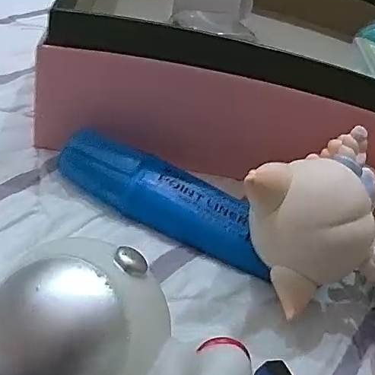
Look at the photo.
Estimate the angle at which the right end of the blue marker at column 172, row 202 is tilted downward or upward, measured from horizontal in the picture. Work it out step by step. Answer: Ends: right column 277, row 263; left column 65, row 143
Result: Downward by 30 degrees.
